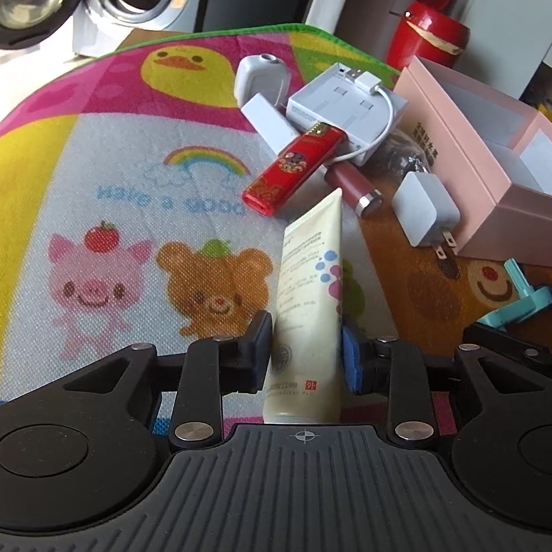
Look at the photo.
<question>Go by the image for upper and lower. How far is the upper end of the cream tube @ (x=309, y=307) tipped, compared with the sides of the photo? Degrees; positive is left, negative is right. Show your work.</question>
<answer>Ends: upper (x=316, y=186); lower (x=301, y=426)
Result: -4</answer>
